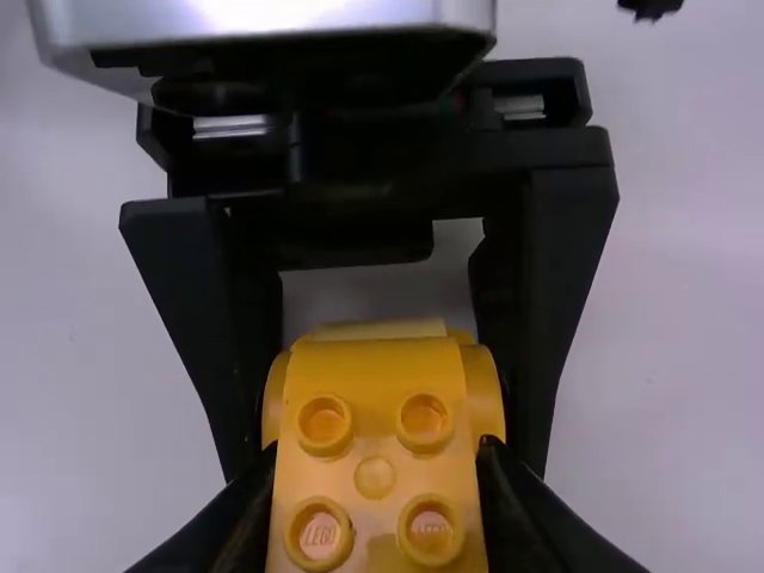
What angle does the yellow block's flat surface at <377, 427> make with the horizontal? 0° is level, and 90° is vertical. 4 degrees
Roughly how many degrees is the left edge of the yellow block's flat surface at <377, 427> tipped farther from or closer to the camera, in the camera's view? 4 degrees farther
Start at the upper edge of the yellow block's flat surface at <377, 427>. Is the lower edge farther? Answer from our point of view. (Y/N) N
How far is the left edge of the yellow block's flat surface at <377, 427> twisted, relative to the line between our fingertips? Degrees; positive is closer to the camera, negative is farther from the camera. -2
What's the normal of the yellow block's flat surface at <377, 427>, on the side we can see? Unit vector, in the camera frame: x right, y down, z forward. [-0.06, -0.63, -0.77]
